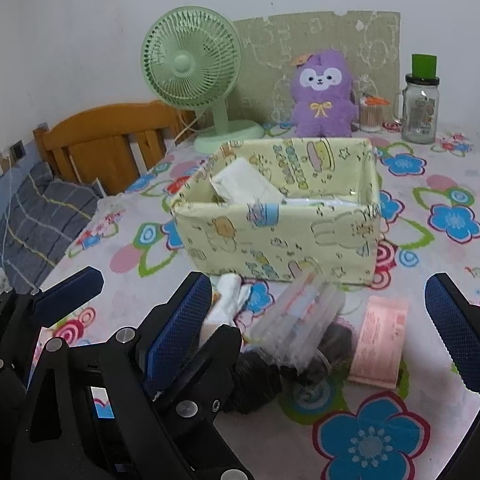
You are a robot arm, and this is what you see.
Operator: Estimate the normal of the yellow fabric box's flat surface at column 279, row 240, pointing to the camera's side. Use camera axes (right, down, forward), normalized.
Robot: [-0.29, 0.67, -0.68]
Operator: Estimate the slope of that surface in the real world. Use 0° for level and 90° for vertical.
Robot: 90 degrees
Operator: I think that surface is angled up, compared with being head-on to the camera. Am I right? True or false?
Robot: false
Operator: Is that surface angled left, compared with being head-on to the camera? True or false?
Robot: true
